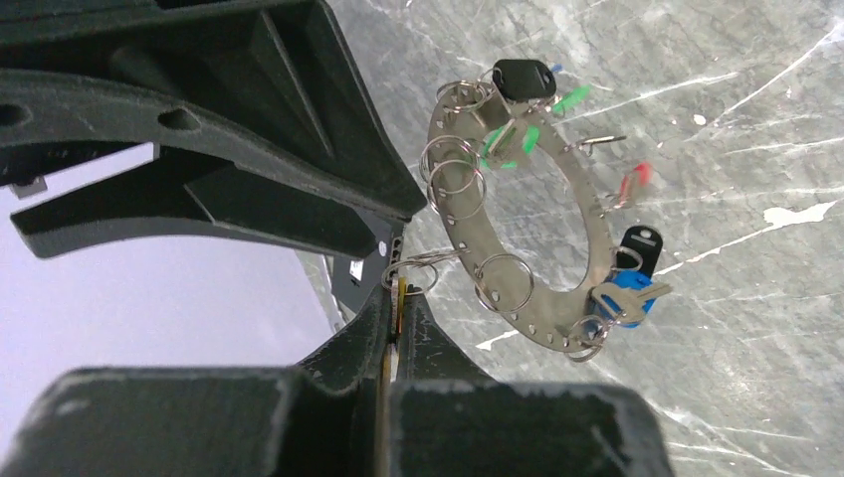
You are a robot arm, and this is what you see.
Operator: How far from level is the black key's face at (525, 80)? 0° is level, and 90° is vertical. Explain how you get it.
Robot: Normal (right, down, forward): [0.51, -0.26, -0.82]
Up: [-0.68, 0.25, -0.70]
Result: 81°
